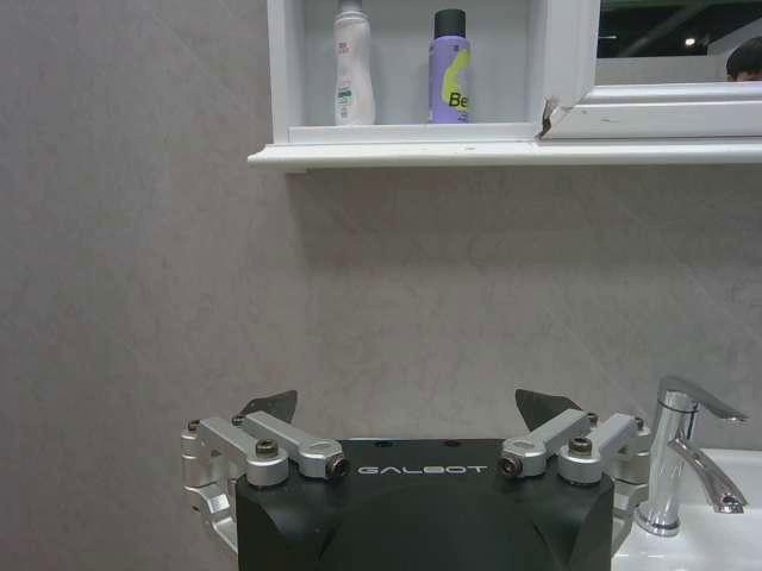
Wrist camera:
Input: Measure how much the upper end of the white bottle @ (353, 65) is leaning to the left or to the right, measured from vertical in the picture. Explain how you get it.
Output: Ends: upper (353, 0); lower (353, 124)
Result: 0°.
